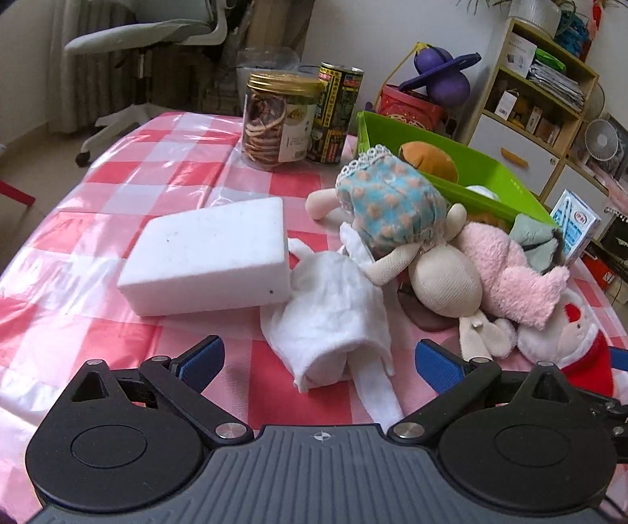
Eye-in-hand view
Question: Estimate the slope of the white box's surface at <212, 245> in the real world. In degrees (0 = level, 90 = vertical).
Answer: 13 degrees

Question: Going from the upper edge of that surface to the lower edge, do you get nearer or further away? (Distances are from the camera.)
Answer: Nearer

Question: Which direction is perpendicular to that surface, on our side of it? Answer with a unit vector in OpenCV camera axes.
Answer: (-0.05, -0.72, -0.69)

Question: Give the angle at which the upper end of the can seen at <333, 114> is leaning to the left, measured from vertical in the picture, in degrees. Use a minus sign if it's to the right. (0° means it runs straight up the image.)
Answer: -12

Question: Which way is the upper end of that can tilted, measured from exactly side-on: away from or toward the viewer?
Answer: Toward

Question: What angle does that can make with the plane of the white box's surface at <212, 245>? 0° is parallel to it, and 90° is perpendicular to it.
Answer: 77 degrees

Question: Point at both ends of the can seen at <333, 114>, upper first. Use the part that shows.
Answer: <344, 65> and <322, 163>

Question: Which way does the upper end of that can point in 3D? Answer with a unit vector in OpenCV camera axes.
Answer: (0.17, -0.74, -0.65)

